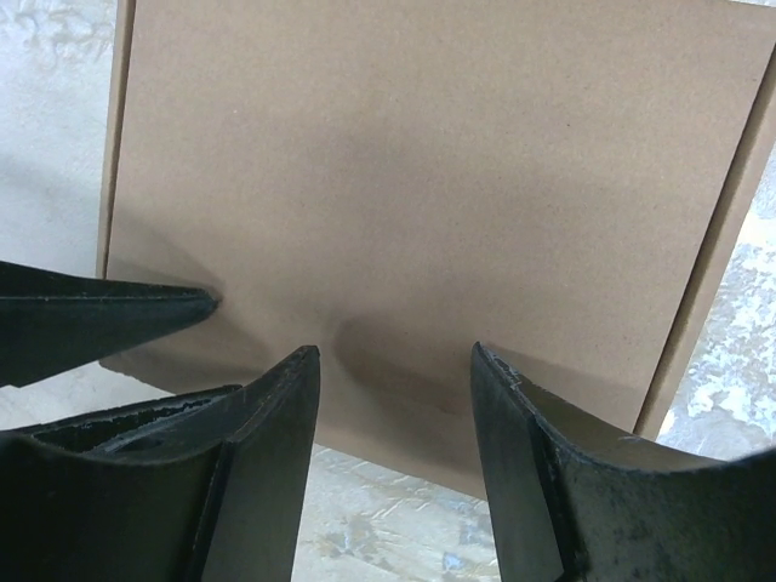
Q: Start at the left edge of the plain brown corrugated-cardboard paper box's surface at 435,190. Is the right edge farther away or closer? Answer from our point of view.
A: closer
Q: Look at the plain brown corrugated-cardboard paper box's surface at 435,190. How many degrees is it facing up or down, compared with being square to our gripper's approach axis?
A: up by 40 degrees
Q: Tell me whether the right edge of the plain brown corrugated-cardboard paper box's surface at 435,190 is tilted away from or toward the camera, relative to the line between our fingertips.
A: toward
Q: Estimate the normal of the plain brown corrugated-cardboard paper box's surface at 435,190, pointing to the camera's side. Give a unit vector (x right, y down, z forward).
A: (-0.24, 0.17, -0.96)
